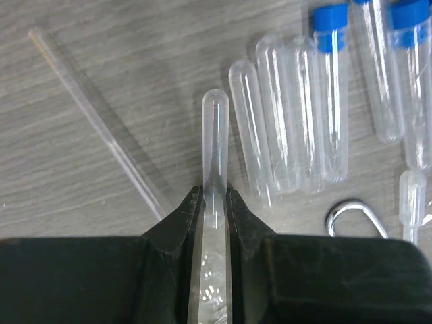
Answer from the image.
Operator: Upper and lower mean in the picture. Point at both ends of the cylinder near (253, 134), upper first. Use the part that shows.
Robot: (240, 60) and (264, 206)
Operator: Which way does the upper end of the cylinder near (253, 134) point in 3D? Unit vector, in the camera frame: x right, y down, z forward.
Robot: [-0.21, -0.86, -0.47]
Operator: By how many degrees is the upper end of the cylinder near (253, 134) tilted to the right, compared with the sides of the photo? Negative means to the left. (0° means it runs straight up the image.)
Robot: -9
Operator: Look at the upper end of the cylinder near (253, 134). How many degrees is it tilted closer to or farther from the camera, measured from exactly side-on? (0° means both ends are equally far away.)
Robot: closer by 26 degrees
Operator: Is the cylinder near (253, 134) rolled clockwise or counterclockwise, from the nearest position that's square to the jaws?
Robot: CCW
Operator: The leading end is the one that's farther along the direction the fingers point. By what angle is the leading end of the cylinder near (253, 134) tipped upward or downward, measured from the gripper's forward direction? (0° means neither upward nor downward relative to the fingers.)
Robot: up by 68 degrees
